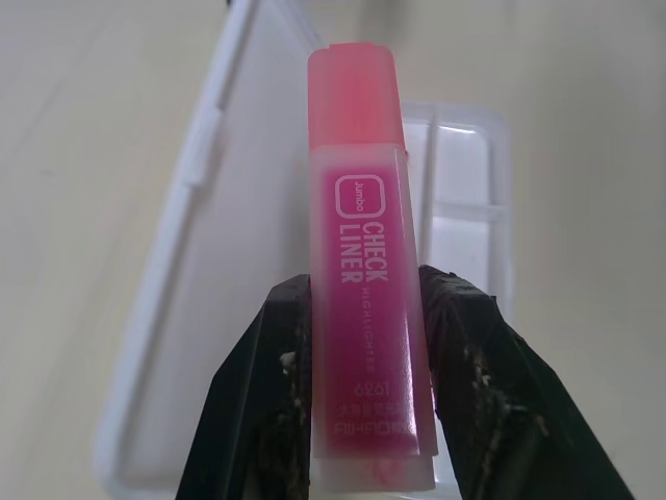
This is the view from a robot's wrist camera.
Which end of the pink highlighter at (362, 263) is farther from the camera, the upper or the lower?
upper
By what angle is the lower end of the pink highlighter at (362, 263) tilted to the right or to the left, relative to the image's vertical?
3 degrees right
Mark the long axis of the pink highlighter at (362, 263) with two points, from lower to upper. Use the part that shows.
(374, 490) and (350, 43)
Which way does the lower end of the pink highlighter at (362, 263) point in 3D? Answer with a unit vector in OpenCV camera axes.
(0.03, 0.93, -0.35)
